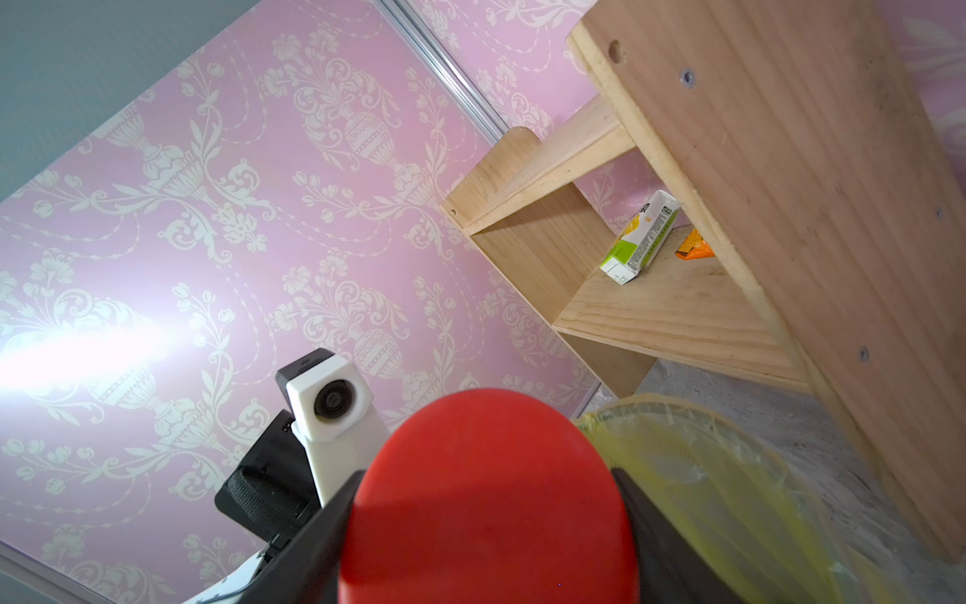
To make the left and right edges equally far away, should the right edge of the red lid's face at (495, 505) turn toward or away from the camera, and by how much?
Turn it toward the camera by 3 degrees.
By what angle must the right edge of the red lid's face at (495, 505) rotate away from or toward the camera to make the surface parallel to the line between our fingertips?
Turn it toward the camera by 1 degree.
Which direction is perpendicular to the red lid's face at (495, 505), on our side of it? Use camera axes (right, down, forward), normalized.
(0.02, -0.53, -0.85)
